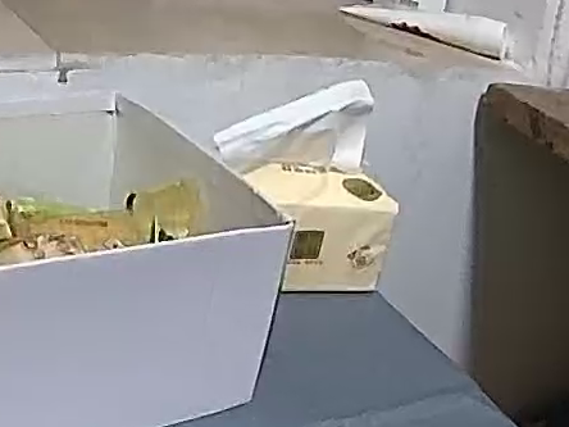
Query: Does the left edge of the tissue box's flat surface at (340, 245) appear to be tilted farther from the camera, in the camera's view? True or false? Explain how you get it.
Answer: Normal (right, down, forward): (0.31, 0.46, -0.83)
Result: False.
